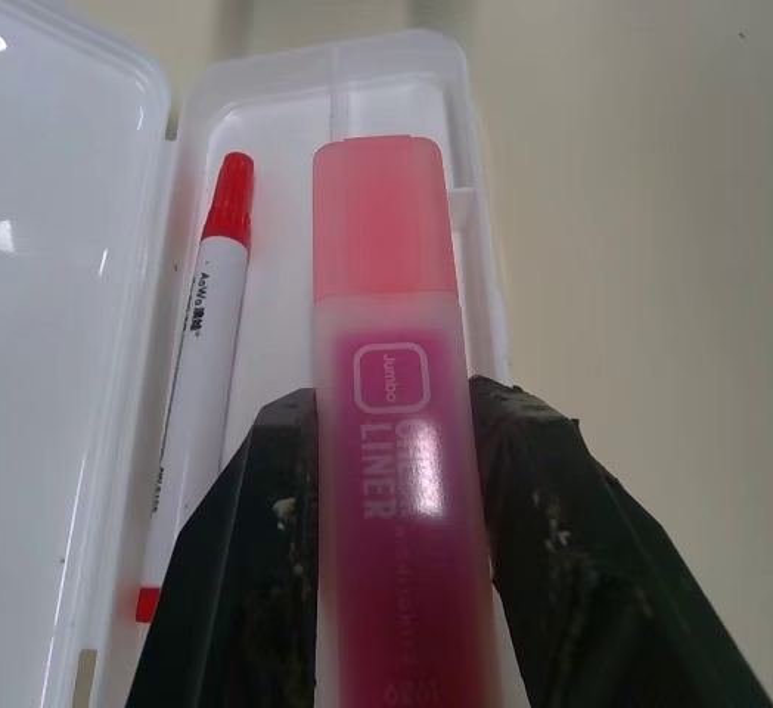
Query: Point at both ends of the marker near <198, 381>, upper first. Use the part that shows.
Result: <247, 155> and <149, 622>
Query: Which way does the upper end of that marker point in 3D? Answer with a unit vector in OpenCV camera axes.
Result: [0.07, -0.91, 0.41]
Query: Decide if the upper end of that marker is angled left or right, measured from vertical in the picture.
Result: right
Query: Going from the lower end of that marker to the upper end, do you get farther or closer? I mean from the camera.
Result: farther
